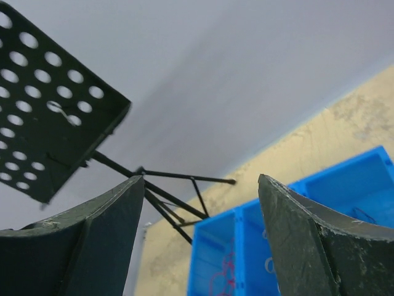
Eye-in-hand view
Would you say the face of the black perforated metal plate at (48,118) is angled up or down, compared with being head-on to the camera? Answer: Down.
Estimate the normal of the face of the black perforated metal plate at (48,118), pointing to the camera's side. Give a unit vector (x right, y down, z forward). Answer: [-0.04, 0.56, -0.83]
